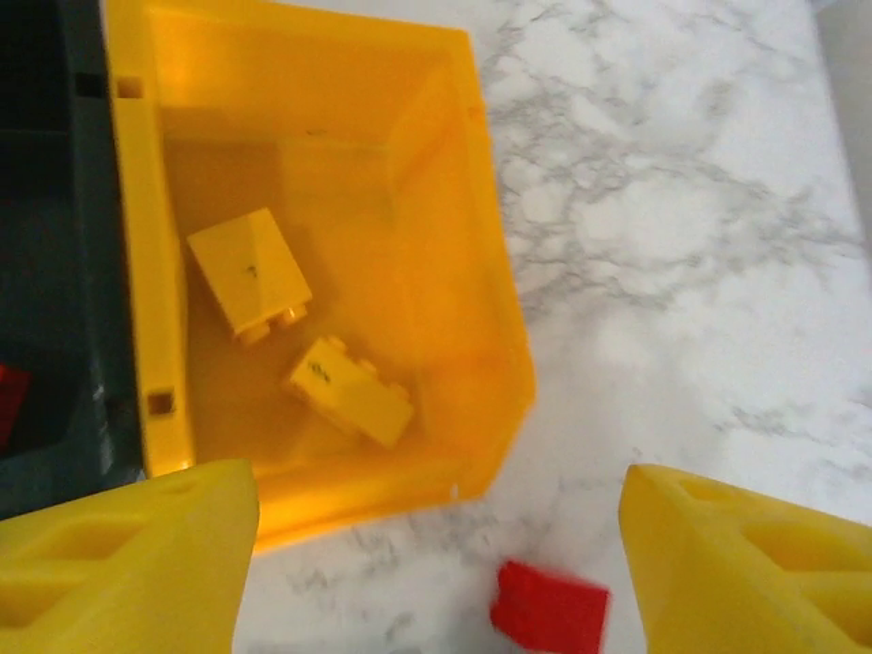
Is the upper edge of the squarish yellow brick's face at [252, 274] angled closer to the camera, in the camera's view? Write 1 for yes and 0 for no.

0

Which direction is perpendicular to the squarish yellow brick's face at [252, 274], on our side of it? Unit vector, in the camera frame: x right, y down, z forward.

(0.40, -0.15, -0.90)

